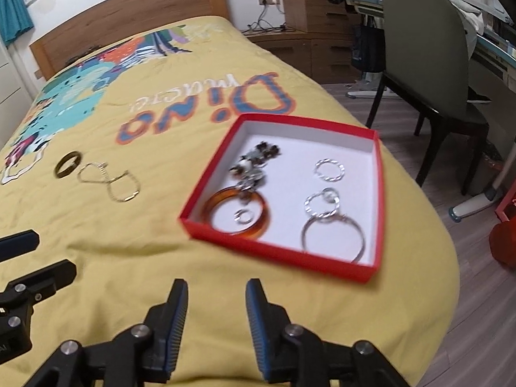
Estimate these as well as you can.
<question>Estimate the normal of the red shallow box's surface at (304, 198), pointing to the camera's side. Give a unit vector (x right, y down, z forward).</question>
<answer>x=-0.09, y=-0.65, z=-0.76</answer>
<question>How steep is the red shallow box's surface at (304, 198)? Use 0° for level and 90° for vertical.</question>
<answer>3°</answer>
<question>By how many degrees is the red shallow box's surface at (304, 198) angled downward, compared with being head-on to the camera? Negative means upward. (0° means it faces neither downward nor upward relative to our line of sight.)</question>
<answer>-39</answer>
